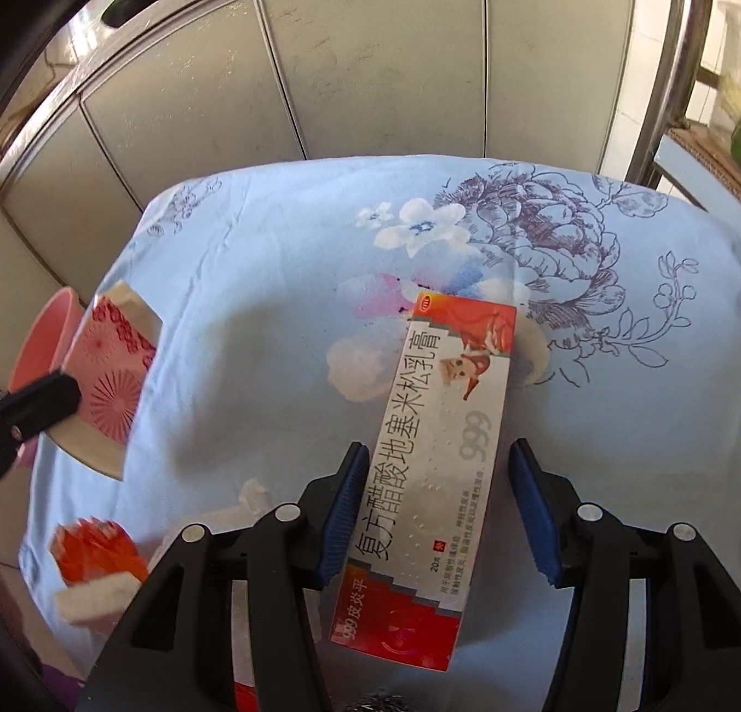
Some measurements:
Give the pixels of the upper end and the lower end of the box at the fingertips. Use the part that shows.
(x=468, y=297) and (x=386, y=660)

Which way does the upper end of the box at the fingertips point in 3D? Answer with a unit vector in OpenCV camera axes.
x=0.29, y=-0.88, z=0.37

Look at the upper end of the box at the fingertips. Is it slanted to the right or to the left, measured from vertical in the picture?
Right

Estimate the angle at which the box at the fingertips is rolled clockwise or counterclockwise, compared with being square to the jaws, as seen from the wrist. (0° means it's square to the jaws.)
15 deg CW

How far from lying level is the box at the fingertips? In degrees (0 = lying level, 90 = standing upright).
0 deg

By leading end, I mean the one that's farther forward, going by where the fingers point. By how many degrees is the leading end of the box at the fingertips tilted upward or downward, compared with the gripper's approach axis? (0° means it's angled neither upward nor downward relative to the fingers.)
50 deg up

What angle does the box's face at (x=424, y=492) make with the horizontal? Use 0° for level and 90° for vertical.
0 deg

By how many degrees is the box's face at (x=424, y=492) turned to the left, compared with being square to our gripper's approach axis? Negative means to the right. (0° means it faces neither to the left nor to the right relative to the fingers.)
5

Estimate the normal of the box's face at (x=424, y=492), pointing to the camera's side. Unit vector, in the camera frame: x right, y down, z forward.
x=-0.24, y=-0.45, z=-0.86

